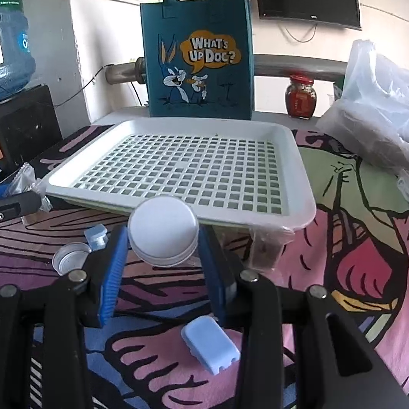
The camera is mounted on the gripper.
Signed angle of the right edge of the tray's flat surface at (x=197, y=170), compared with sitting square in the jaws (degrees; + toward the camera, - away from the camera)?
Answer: 7
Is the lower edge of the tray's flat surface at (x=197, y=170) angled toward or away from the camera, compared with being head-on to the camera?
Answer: Toward the camera
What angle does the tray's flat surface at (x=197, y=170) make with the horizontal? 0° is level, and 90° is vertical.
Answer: 0°
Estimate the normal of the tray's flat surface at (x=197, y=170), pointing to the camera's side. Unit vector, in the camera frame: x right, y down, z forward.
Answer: x=-0.01, y=-0.78, z=-0.62
